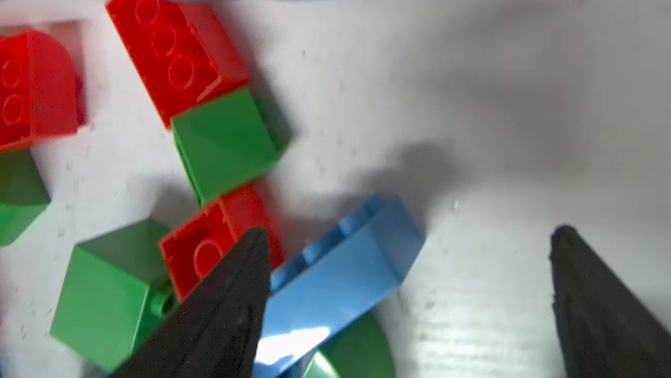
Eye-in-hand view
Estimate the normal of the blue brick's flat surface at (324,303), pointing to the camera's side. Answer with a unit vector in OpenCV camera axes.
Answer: [-0.36, 0.18, -0.91]
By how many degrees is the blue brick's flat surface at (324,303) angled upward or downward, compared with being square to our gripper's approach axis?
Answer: 37° up
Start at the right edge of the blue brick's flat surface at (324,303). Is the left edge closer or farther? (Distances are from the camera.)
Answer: farther
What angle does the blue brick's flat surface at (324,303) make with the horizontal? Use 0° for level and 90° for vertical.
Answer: 5°
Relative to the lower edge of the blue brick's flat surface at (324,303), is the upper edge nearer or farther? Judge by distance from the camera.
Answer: nearer
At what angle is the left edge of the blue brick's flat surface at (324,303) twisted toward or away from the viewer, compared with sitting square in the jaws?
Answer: 12° away
